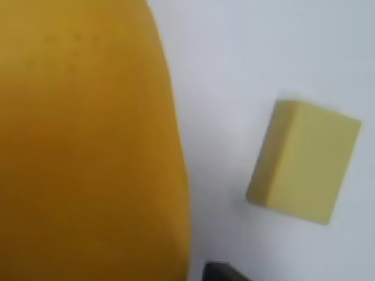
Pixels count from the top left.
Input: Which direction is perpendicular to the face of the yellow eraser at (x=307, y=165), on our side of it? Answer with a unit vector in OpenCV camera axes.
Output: x=0.36, y=0.09, z=-0.93
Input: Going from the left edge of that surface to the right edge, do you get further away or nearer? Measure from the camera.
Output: further away
